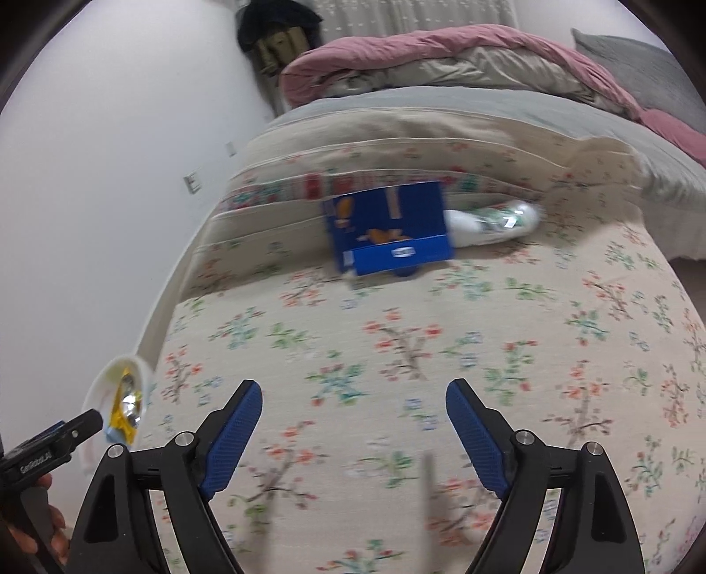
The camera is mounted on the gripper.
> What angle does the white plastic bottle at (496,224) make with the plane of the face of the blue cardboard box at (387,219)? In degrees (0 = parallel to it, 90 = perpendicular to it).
5°
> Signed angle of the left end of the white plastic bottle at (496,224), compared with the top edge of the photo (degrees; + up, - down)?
-14
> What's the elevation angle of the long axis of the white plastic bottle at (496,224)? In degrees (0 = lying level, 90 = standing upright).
1°
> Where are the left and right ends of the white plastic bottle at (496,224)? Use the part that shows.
(449,236) and (542,213)
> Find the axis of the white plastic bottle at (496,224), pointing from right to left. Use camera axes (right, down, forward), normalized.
(-0.95, 0.30, 0.03)
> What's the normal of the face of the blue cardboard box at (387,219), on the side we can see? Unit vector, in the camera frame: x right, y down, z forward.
(-0.01, 0.30, -0.95)
